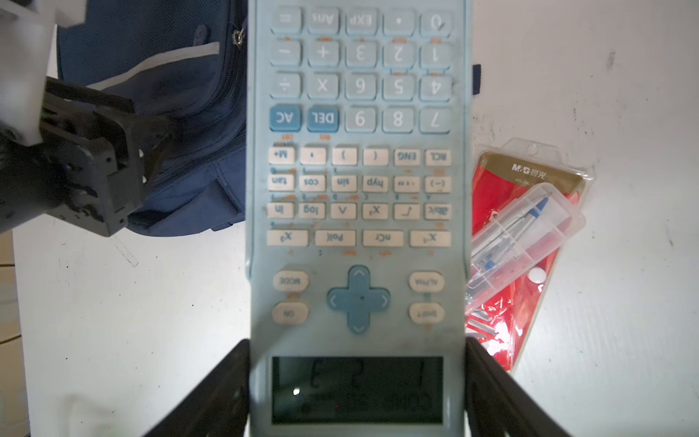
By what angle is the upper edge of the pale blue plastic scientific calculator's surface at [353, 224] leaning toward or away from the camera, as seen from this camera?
0°
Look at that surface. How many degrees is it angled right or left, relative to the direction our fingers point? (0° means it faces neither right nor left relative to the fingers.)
0°
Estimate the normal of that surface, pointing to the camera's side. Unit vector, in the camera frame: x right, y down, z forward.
(-0.02, -0.02, -1.00)
